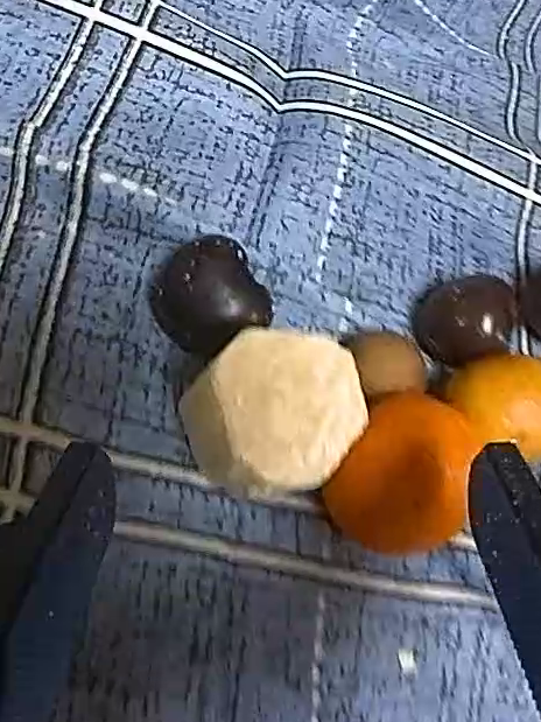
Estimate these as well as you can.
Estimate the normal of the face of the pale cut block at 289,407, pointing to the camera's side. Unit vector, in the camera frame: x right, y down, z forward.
(0.33, -0.24, -0.91)

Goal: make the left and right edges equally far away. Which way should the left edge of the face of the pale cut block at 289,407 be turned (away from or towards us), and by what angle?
turn it away from us by 21°

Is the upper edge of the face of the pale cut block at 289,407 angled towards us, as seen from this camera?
no

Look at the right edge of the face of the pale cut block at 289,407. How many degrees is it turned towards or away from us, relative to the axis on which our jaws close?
away by 20°

